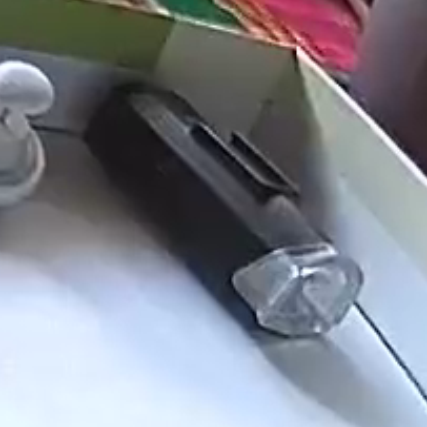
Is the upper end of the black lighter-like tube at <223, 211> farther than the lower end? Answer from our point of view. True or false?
true
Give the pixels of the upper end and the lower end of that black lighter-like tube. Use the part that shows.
<110, 93> and <331, 333>
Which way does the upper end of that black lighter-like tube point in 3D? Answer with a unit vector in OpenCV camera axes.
[-0.58, -0.64, 0.51]
